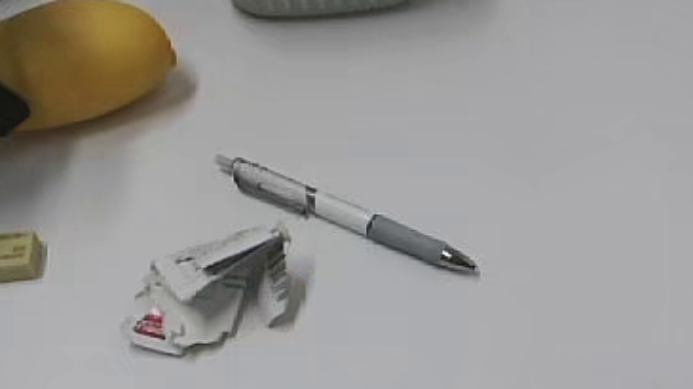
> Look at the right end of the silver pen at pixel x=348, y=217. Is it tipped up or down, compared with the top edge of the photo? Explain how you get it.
Ends: right x=478, y=270; left x=214, y=162
Result: down
